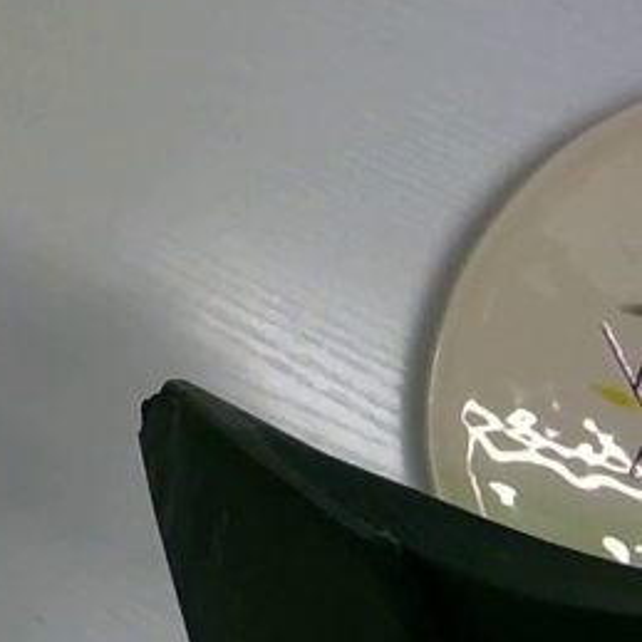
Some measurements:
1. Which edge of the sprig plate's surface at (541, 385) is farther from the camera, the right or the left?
right
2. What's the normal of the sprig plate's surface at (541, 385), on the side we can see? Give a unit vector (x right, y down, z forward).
x=0.17, y=-0.02, z=-0.98
